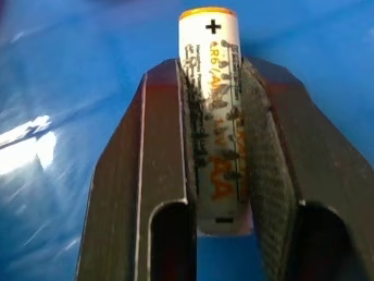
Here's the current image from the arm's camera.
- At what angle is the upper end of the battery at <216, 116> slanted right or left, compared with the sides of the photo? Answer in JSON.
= {"direction": "left", "degrees": 4}
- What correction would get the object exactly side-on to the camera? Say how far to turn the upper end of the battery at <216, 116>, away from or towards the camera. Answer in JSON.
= {"turn": "towards", "degrees": 11}
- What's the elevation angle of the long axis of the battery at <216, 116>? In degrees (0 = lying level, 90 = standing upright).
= 3 degrees.
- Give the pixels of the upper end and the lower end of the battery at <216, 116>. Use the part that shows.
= <209, 7> and <223, 234>
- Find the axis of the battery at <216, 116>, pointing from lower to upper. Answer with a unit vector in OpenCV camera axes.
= x=-0.03, y=-0.99, z=0.13
